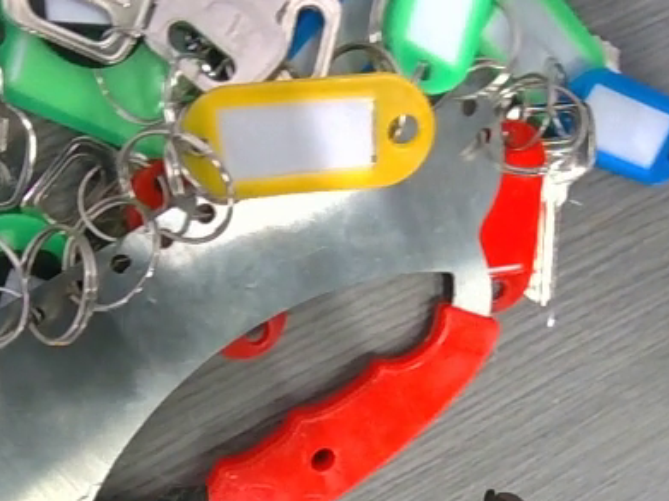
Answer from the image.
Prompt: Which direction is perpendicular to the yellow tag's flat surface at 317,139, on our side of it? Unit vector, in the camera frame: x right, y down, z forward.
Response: [0.16, 0.40, -0.90]

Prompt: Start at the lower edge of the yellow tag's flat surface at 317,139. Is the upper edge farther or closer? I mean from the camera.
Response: Closer

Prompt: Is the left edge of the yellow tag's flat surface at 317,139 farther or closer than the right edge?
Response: Closer

